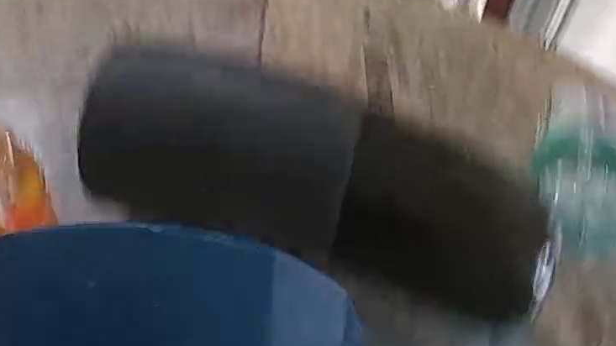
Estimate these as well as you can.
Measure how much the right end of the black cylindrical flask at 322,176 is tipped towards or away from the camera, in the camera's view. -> away from the camera by 5°
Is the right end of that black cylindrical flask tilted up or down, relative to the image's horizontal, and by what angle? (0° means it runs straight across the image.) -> down by 20°
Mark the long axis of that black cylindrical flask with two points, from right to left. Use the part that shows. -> 546,283 and 80,117
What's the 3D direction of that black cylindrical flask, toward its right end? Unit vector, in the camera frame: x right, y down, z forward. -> (0.95, 0.30, 0.04)
